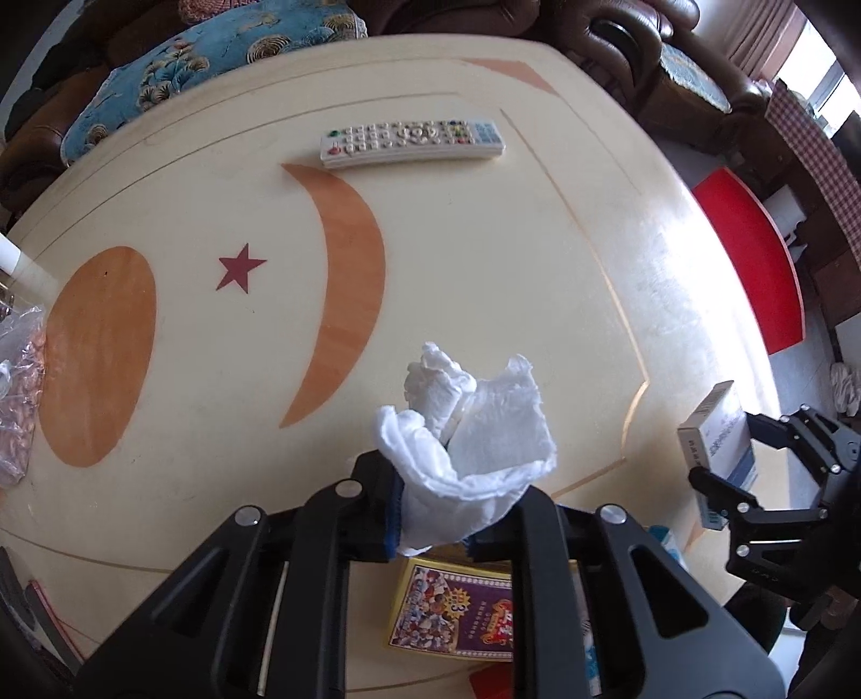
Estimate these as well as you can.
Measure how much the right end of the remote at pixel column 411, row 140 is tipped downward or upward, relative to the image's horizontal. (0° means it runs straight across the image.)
upward by 4 degrees
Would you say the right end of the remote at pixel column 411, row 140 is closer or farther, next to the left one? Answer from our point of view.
farther
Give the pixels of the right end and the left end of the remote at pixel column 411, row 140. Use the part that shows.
column 504, row 140 and column 319, row 151
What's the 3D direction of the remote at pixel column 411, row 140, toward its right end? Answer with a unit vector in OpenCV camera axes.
[0.98, -0.16, 0.14]
